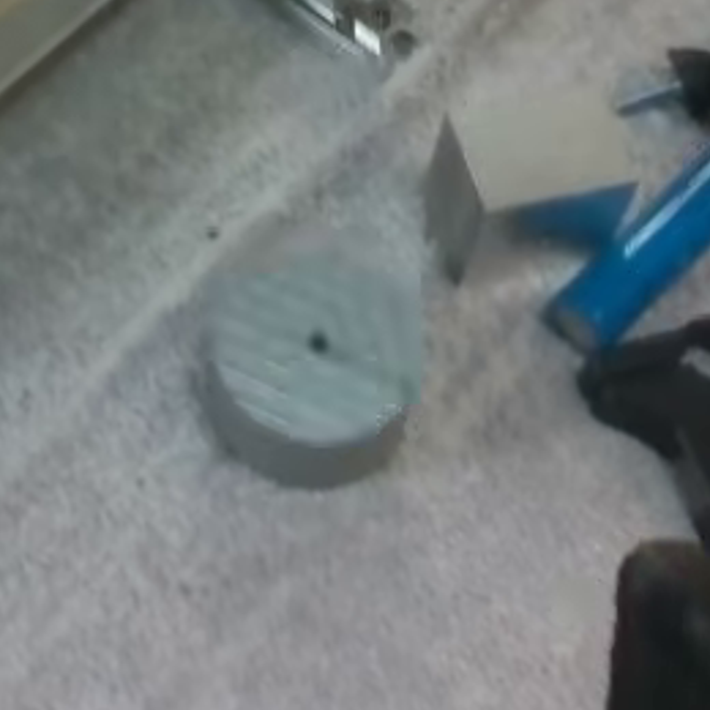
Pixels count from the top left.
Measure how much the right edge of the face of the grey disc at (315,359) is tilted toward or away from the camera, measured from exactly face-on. 6 degrees away from the camera
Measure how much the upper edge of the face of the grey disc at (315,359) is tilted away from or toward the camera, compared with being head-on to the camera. 24 degrees away from the camera
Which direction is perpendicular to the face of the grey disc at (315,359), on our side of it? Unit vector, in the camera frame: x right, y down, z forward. x=0.11, y=-0.41, z=-0.91
